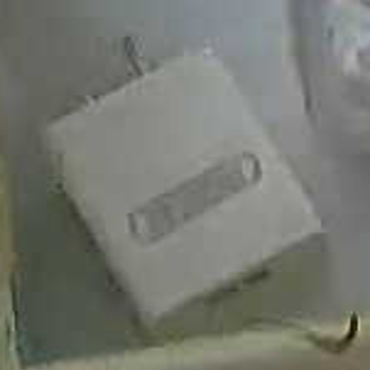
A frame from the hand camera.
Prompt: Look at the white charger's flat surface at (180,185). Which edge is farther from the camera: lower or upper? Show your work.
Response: Normal (right, down, forward): (-0.08, -0.39, -0.92)
Result: upper

